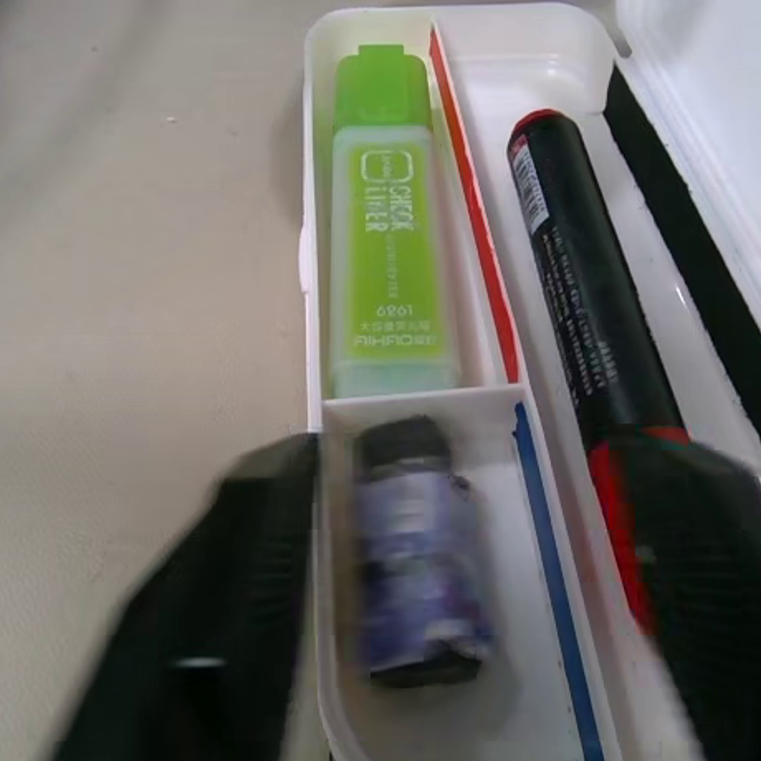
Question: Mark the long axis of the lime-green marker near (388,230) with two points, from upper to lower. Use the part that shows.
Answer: (384,45) and (392,394)

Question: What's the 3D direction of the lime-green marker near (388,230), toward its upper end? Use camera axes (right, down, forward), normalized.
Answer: (-0.01, -0.85, 0.52)

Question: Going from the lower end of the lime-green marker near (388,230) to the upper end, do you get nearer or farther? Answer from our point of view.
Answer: farther

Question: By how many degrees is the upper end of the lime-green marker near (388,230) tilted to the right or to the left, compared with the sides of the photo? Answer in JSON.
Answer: {"direction": "left", "degrees": 1}

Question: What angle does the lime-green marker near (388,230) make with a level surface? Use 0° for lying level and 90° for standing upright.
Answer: 0°

